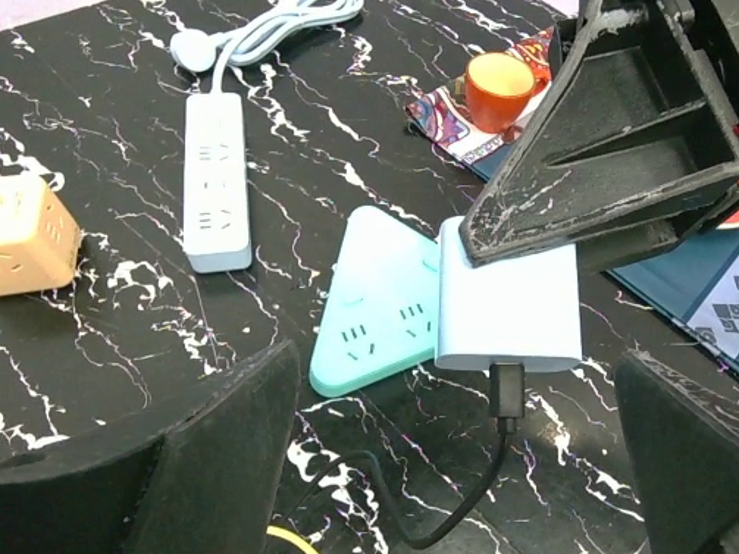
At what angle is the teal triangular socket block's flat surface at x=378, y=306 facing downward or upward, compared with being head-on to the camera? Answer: Upward by 22 degrees
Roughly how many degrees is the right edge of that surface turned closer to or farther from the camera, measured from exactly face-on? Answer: Farther from the camera by 5 degrees
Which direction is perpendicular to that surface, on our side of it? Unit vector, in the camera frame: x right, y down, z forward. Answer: (0.08, -0.41, -0.91)
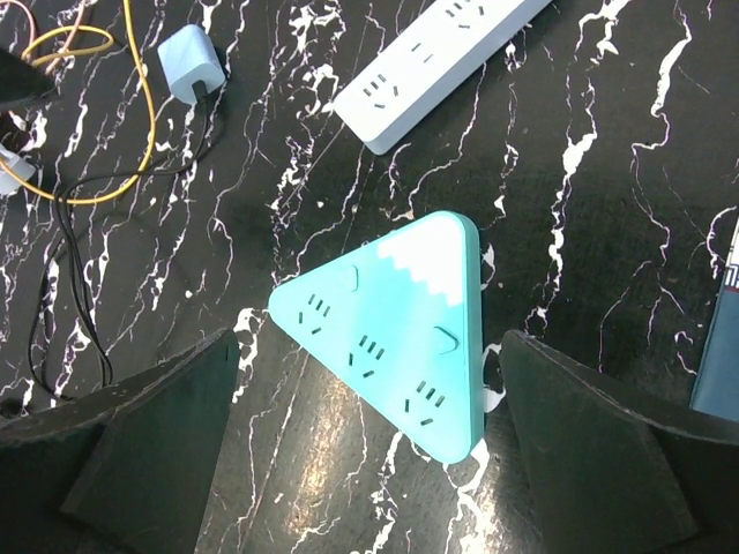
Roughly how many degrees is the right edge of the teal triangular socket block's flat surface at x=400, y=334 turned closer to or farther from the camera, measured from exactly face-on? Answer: Closer to the camera by 22 degrees
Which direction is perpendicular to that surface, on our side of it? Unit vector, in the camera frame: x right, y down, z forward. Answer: (-0.44, 0.01, -0.90)
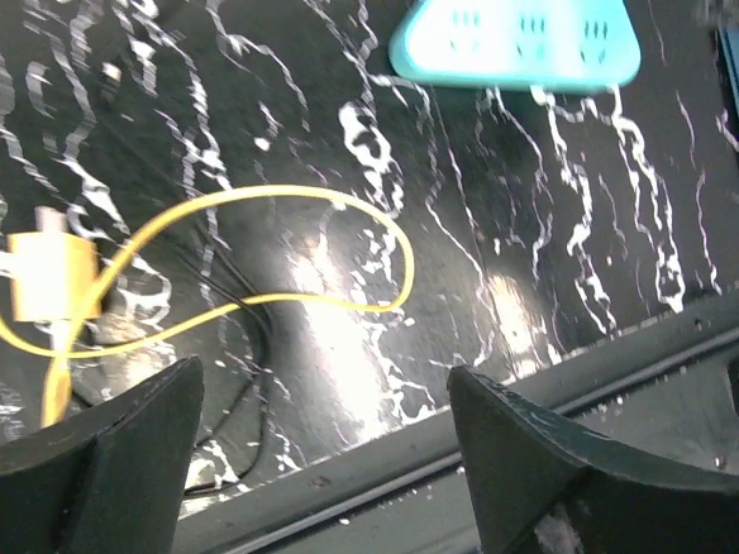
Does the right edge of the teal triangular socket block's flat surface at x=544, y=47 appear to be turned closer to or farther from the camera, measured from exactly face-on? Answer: Farther from the camera
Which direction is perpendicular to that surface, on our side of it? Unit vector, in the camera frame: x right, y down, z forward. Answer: (0.26, 0.21, -0.94)
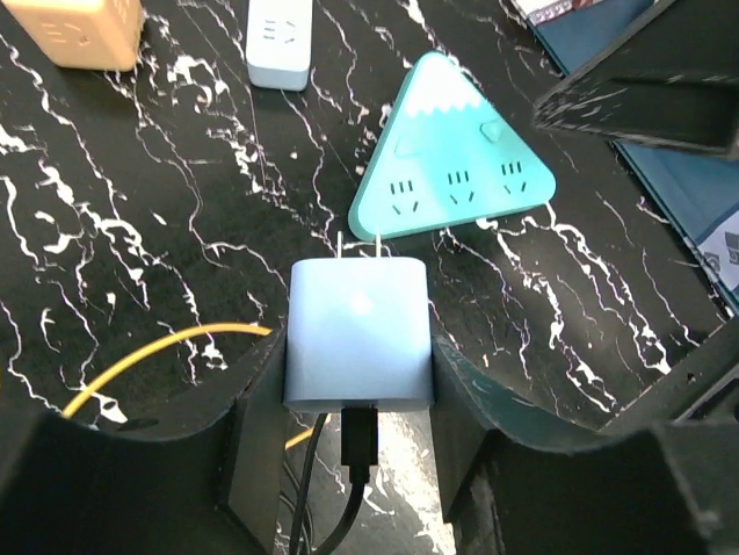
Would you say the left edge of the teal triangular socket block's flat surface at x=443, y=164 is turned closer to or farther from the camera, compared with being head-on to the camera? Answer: Closer to the camera
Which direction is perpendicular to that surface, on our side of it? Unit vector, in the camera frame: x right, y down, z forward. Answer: (0.23, -0.02, -0.97)
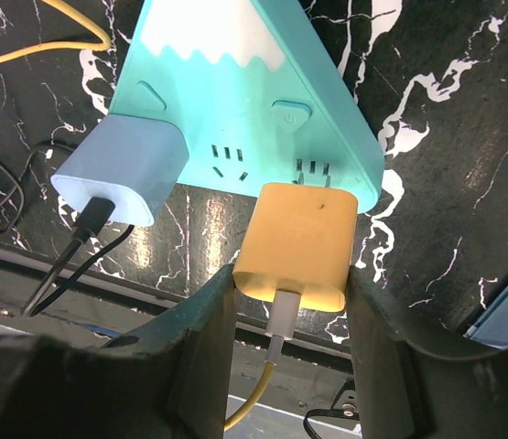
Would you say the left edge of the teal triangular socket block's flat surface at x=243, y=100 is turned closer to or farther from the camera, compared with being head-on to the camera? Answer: Farther from the camera
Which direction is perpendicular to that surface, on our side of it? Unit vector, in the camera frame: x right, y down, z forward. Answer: (-0.29, 0.74, -0.60)
